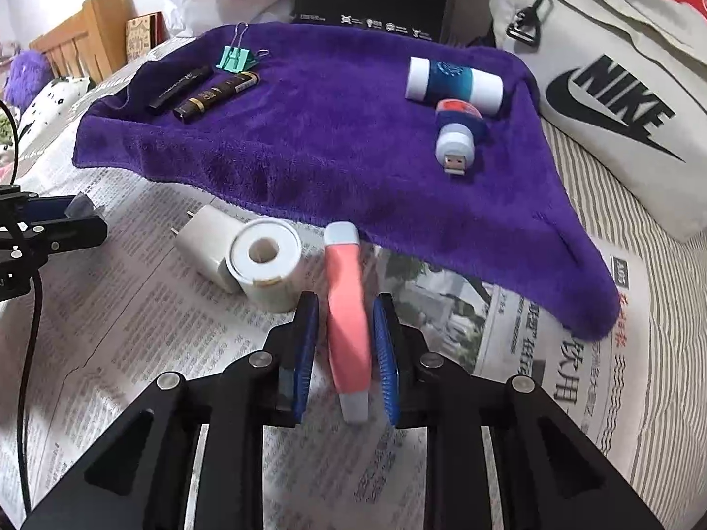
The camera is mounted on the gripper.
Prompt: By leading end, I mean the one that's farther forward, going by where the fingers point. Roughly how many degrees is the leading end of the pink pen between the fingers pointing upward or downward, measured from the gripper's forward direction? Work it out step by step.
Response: Ends: upper (339, 222); lower (355, 423)
Axis, lower to upper (right, down, forward): [-0.09, -0.89, 0.46]
Fingers: [-0.02, -0.38, 0.92]
Result: up by 40 deg

